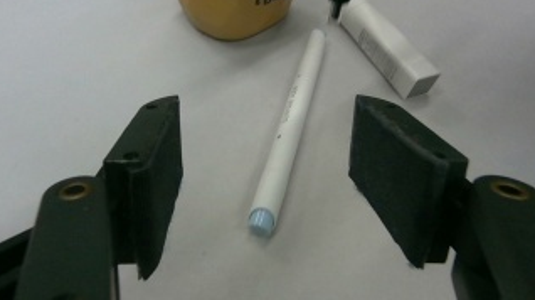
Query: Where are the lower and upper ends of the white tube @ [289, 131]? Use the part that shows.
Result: [258, 235] and [319, 30]
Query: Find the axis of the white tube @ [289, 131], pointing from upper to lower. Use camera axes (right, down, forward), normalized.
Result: [-0.27, 0.77, -0.57]
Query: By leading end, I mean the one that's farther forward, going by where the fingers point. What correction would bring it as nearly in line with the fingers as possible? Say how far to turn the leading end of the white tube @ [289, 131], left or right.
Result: Turn it 20° left
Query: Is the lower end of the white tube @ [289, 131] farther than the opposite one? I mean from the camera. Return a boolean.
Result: False
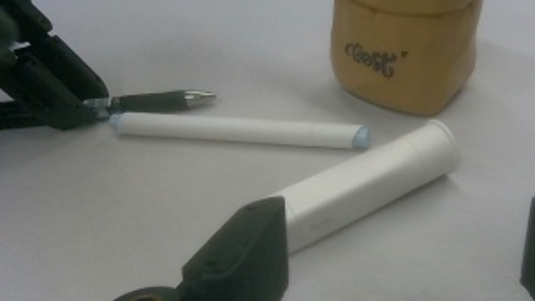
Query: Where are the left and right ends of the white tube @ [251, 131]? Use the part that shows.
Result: [110, 123] and [368, 138]
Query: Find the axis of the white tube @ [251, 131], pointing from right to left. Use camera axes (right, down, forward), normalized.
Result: [-0.92, -0.05, 0.39]
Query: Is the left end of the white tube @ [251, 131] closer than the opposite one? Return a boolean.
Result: False
